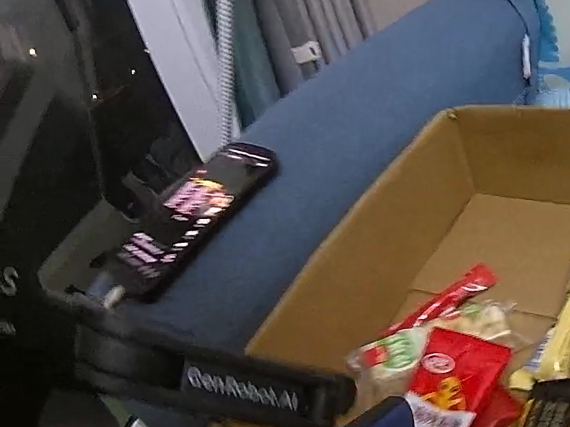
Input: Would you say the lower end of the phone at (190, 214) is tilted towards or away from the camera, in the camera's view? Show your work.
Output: Ends: lower (122, 291); upper (265, 142)
Axis, upper to lower (right, down, forward): [-0.63, 0.64, -0.44]
Result: towards
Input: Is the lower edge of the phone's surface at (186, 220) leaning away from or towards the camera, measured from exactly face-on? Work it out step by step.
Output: Normal (right, down, forward): [-0.32, -0.73, -0.60]
Result: towards
